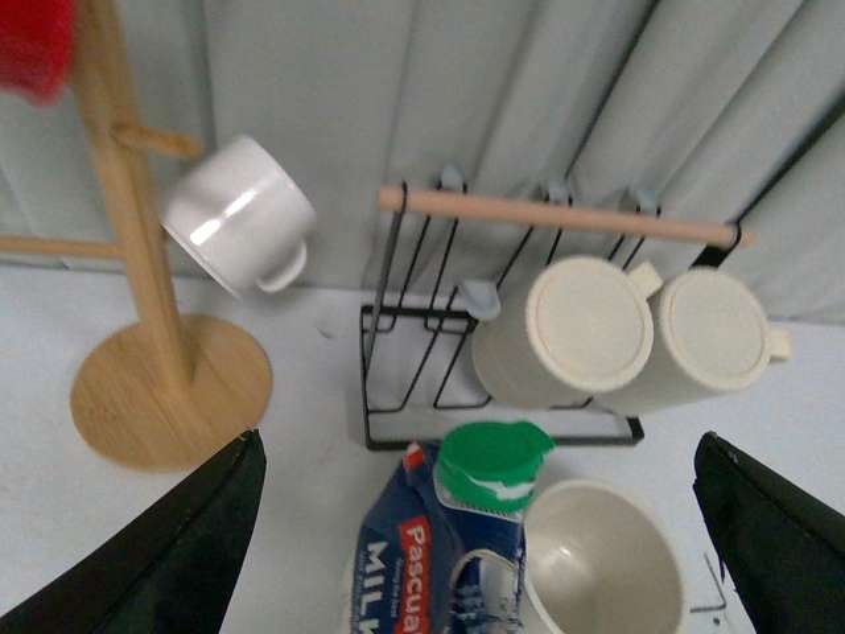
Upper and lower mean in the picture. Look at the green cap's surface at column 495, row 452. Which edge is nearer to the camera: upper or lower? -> Lower.
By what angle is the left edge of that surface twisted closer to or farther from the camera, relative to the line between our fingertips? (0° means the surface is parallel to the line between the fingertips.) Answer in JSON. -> {"direction": "farther", "degrees": 4}
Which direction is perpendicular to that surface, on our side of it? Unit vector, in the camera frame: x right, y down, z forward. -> (-0.04, -0.92, -0.38)
